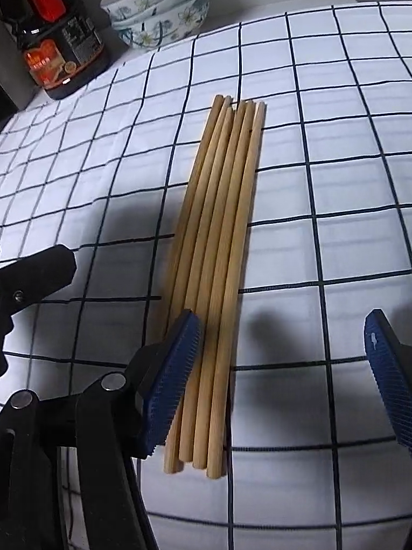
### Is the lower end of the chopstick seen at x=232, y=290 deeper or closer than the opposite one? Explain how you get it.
Ends: lower x=212, y=478; upper x=262, y=102
Axis, upper to lower (right, down, forward): x=-0.16, y=0.92, z=-0.36
Result: Closer.

